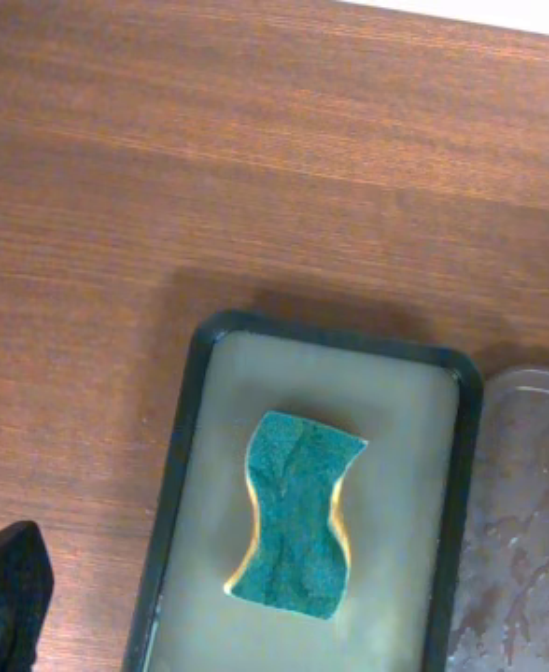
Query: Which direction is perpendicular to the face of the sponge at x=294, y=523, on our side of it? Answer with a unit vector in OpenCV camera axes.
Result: [-0.06, -0.17, -0.98]
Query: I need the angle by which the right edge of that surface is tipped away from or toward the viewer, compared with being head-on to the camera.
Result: 2 degrees toward
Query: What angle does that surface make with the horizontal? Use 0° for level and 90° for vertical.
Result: 2 degrees
